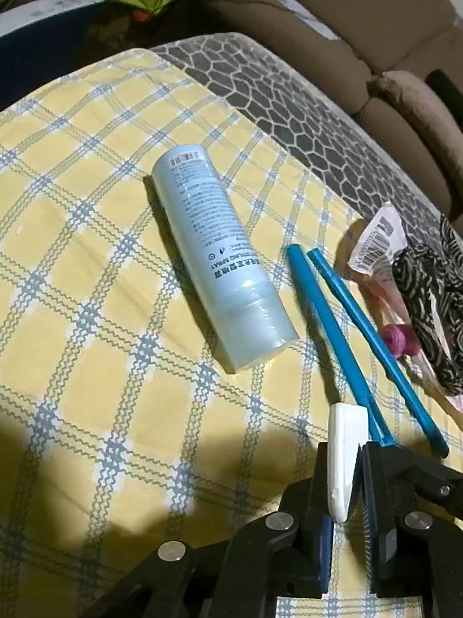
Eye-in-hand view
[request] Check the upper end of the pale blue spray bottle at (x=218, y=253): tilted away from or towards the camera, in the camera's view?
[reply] away
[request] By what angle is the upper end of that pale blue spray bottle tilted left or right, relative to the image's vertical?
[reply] left by 23 degrees
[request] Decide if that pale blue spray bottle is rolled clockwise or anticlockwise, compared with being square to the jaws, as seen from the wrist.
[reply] anticlockwise
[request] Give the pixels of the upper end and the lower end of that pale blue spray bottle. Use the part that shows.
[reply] (x=175, y=146) and (x=266, y=359)
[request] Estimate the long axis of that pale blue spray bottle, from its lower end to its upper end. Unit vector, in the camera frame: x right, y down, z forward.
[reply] (-0.41, -0.89, 0.21)
